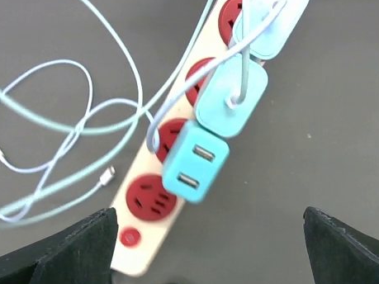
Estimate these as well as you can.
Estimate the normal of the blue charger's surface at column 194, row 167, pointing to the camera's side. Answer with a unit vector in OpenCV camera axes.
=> x=-0.10, y=0.24, z=-0.96
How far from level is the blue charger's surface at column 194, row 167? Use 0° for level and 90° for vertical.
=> 34 degrees.
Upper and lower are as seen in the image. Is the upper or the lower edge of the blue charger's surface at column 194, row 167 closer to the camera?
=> The upper edge.
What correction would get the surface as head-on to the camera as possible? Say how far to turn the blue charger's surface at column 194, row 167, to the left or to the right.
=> Turn it 5 degrees to the right.
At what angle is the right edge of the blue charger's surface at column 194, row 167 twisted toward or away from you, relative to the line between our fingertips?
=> 2 degrees toward me.
